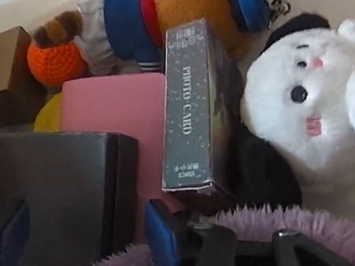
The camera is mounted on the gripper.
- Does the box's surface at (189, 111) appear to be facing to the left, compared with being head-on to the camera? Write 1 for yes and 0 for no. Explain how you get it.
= Normal (right, down, forward): (-0.39, -0.40, -0.83)
Result: 1
